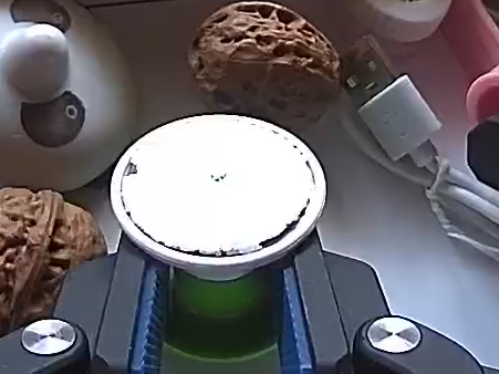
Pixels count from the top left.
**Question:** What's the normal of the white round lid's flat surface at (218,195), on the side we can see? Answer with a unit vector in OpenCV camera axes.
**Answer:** [0.04, -0.63, -0.78]

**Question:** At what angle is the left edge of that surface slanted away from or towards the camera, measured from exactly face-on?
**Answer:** 1° towards

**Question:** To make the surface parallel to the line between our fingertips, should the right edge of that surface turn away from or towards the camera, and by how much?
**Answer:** 0°

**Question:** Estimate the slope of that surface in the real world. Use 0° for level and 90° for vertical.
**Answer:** 16°

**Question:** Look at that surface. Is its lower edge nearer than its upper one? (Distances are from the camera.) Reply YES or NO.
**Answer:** YES

